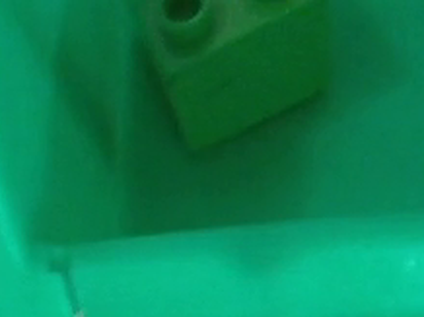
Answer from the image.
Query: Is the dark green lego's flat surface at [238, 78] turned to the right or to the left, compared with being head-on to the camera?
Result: right
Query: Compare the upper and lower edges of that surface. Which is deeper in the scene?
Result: lower
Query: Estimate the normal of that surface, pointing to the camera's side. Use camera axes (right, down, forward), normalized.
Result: [0.31, 0.69, -0.65]
